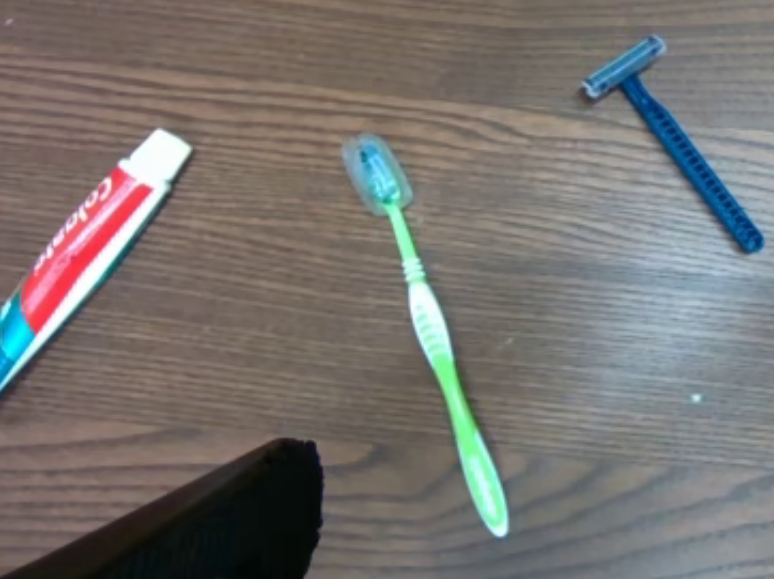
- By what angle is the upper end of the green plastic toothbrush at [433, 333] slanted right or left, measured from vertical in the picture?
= 18° left.
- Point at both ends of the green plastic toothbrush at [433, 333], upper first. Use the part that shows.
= [367, 133] and [501, 537]
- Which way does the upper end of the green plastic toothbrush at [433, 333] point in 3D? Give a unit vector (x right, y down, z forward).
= x=-0.30, y=-0.94, z=0.13
